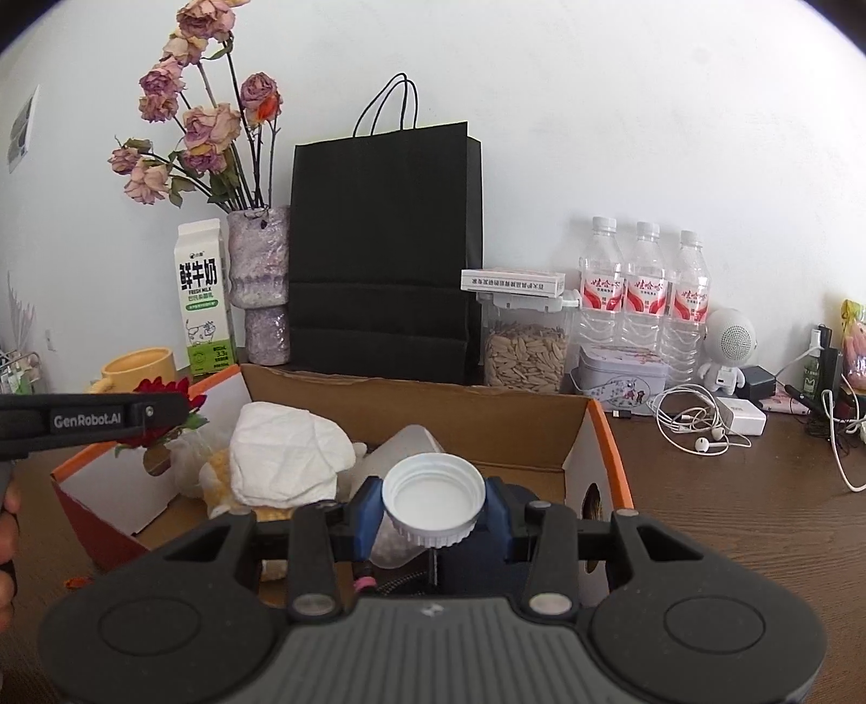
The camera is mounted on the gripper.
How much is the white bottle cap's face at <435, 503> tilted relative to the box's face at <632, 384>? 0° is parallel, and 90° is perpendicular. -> 66 degrees
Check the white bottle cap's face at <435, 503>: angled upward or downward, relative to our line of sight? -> Up
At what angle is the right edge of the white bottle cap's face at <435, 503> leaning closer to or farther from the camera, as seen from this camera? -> Farther by 1 degree
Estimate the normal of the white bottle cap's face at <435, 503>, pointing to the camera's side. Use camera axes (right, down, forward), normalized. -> [0.01, -0.85, -0.53]
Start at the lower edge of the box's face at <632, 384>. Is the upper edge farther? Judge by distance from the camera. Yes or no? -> No
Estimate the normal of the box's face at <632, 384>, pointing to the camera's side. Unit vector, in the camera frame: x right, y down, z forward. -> [-0.12, 0.13, -0.98]
